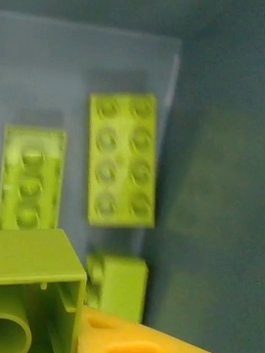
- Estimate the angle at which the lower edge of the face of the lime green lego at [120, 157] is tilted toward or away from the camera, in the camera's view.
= Toward by 4°
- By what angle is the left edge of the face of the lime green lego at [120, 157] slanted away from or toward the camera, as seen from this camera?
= Toward by 10°
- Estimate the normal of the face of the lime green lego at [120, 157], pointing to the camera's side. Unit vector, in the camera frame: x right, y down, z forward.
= (0.20, -0.02, -0.98)
